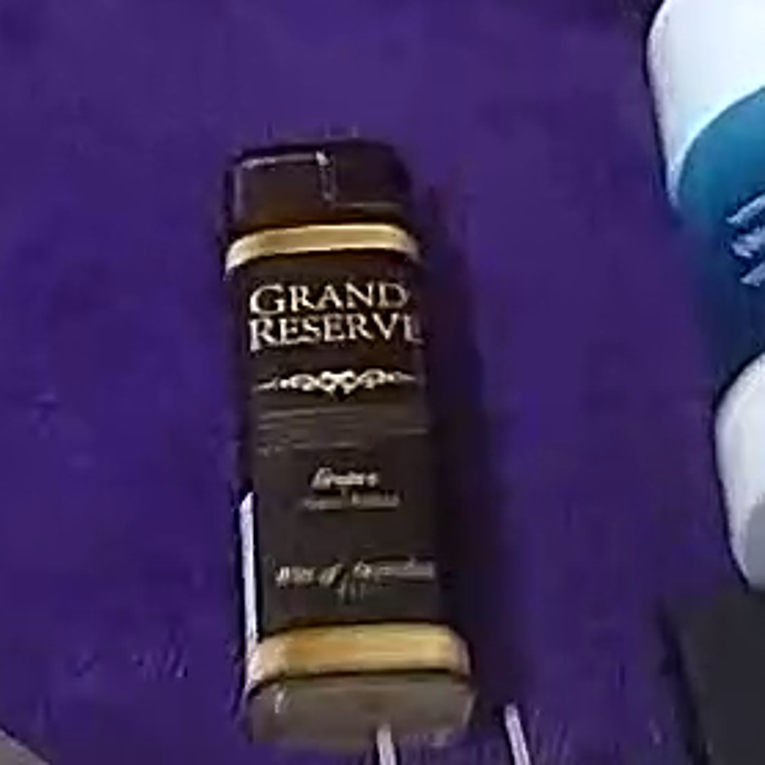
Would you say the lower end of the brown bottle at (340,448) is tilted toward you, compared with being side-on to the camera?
Yes
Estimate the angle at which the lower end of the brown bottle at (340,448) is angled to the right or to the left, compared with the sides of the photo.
5° to the right
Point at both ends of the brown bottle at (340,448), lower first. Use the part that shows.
(363,756) and (308,141)
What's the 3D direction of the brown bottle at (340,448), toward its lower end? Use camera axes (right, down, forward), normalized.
[0.09, 0.78, -0.62]
